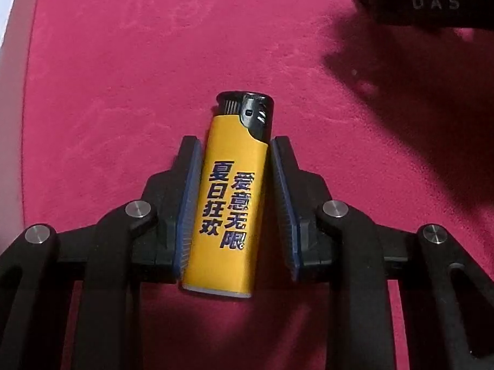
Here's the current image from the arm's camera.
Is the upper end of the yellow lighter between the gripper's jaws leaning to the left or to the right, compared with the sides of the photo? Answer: to the right
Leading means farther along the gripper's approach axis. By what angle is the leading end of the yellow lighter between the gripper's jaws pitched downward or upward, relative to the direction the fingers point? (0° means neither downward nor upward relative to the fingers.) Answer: 40° upward
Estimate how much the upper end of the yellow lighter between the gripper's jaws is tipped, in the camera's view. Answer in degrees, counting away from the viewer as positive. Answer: 15
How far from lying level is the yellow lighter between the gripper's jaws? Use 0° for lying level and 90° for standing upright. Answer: 4°
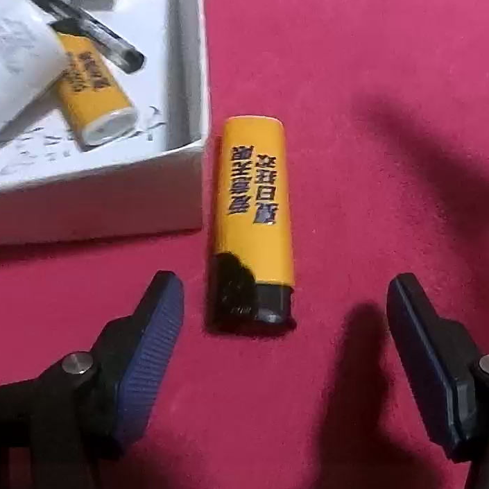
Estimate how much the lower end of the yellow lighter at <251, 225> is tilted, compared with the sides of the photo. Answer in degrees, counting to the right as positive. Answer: 1
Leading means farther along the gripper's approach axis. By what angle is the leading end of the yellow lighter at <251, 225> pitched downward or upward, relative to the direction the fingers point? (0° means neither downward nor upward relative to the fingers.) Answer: 40° upward
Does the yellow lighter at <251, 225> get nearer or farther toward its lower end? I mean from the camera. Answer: nearer
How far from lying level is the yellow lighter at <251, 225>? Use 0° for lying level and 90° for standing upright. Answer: 2°
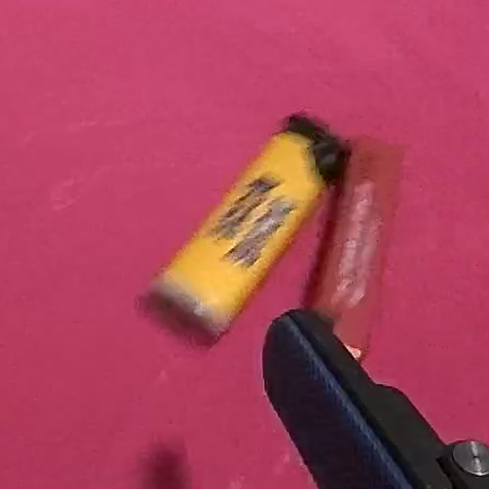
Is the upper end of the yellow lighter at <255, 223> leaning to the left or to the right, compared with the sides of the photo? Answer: to the right
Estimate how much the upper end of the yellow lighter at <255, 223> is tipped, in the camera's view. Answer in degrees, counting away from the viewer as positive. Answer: 38
